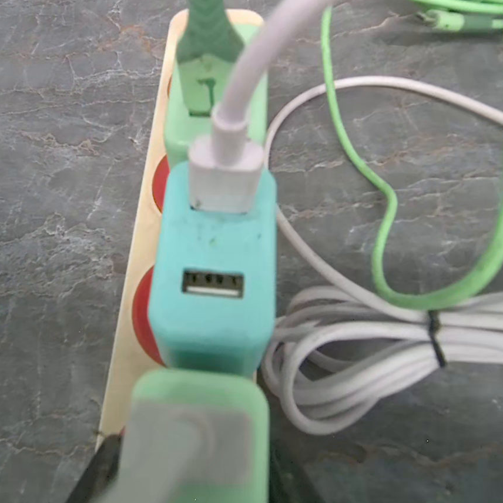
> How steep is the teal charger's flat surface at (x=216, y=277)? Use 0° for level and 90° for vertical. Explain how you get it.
Normal (right, down, forward): [0.06, -0.32, -0.95]
Up: [-0.05, -0.40, -0.92]
Result: 8°
